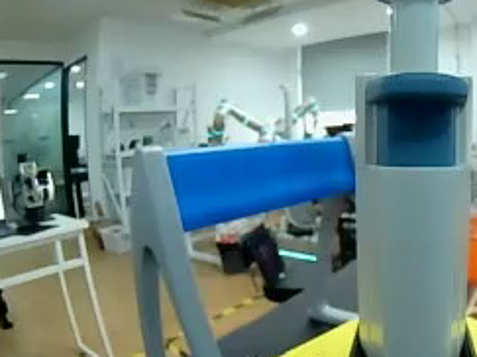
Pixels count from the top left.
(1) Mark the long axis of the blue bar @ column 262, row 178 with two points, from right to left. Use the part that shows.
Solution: column 353, row 165 and column 171, row 191
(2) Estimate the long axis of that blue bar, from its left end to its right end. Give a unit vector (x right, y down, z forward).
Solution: [0.78, -0.11, 0.61]
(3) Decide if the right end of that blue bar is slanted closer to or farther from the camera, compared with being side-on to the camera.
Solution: Farther
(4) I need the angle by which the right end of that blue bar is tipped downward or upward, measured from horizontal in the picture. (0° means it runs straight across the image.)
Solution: 8° up
